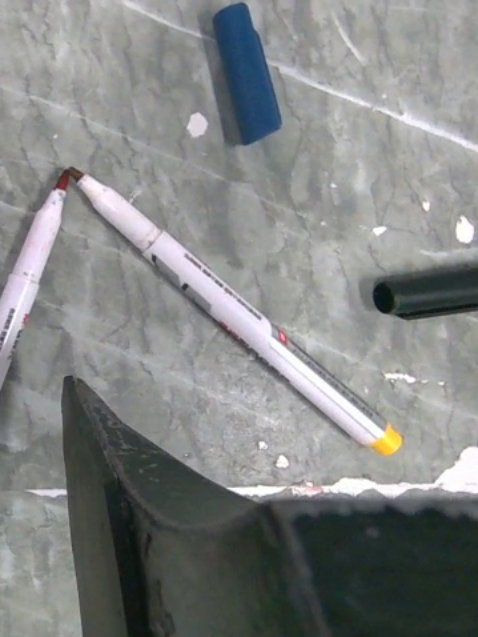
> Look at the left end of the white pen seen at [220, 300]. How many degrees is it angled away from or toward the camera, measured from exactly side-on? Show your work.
Ends: left [68, 169]; right [395, 451]
Axis, right to left (right, down, forward): [-0.70, -0.64, -0.30]
Result: 17° toward
